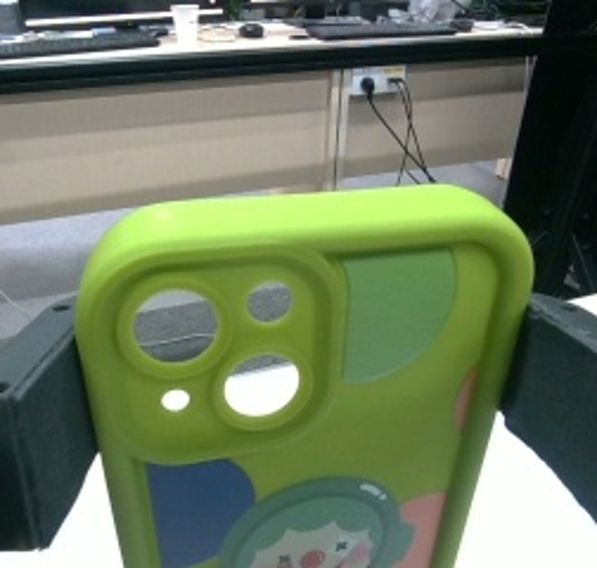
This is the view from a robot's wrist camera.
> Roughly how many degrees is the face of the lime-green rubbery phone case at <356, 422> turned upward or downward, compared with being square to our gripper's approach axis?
Downward by 6°
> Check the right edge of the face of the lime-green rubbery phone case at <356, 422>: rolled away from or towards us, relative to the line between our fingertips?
Away from us
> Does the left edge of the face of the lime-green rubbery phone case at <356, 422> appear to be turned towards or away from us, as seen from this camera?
Towards us
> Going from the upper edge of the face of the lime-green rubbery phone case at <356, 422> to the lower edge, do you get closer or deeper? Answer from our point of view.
Deeper
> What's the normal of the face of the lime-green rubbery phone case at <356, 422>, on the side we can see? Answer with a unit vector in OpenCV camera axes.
(0.22, 0.39, -0.89)
